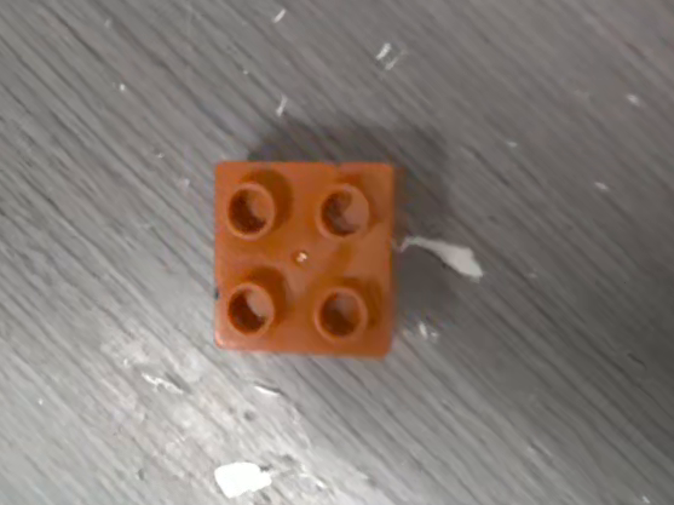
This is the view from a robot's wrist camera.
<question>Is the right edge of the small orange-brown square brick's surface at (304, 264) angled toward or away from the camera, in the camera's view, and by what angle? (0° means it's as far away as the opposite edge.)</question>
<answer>toward by 13°</answer>
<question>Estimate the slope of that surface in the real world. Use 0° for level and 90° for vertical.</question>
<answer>1°</answer>
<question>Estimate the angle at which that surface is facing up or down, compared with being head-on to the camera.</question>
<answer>down by 9°</answer>
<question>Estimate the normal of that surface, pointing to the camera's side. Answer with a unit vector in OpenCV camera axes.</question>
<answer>(-0.18, 0.14, -0.97)</answer>
